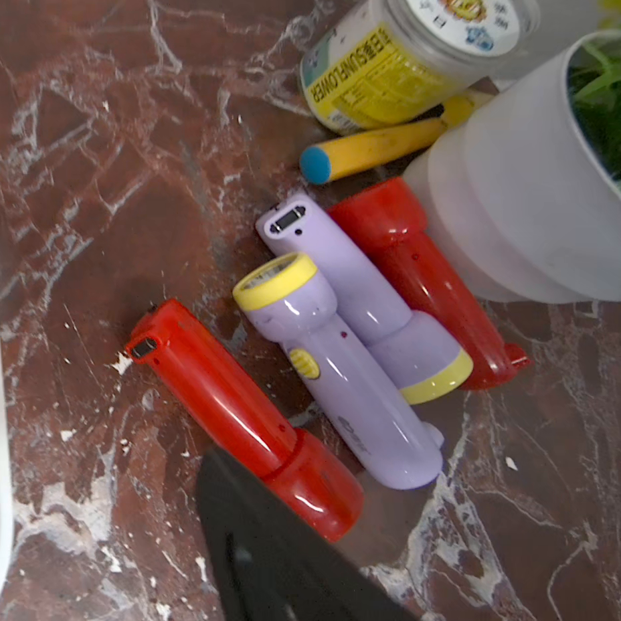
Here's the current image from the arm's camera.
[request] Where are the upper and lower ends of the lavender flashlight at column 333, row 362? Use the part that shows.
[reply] column 267, row 263 and column 417, row 487
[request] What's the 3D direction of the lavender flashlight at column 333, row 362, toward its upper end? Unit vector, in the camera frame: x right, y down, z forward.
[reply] x=-0.46, y=-0.82, z=-0.34
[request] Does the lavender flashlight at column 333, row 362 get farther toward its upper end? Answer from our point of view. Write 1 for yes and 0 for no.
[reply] 0
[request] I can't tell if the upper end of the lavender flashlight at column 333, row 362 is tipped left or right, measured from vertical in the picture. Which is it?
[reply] left
